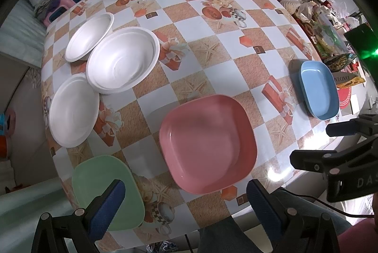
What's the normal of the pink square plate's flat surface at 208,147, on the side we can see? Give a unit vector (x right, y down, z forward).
[0.02, -0.09, -1.00]
